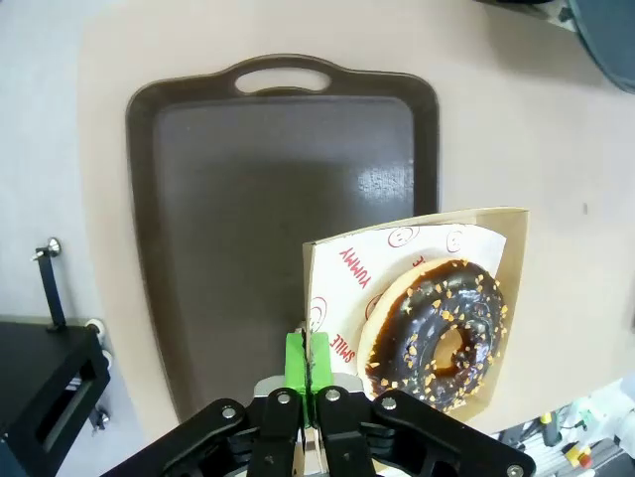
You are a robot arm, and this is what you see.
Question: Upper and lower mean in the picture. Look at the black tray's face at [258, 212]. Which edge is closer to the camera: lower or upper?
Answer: upper

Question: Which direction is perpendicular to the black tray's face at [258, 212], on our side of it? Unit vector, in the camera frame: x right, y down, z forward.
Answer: x=0.11, y=0.24, z=-0.97

